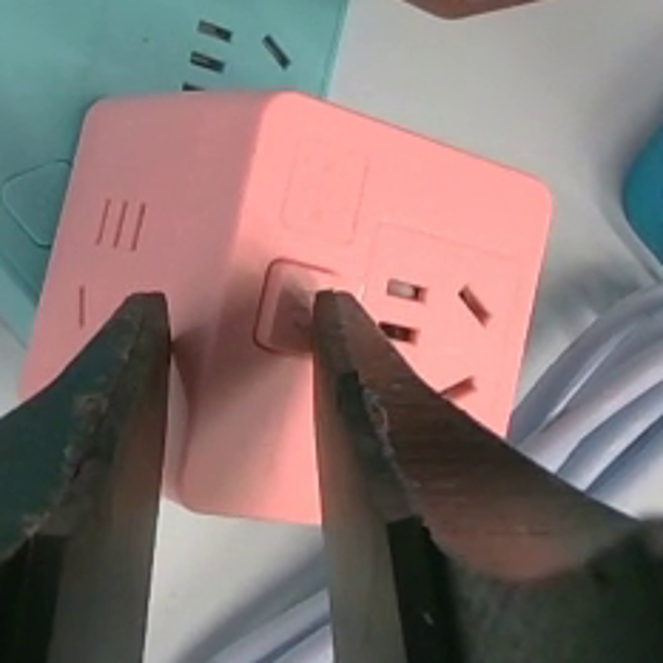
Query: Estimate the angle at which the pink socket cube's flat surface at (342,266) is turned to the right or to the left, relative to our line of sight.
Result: Right by 36 degrees
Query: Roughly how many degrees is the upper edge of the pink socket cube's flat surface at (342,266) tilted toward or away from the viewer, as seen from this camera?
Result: Toward by 5 degrees
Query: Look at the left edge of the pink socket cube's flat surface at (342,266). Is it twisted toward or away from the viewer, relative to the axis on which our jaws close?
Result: Toward
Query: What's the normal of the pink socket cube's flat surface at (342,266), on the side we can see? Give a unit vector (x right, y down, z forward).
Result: x=0.57, y=0.12, z=-0.81
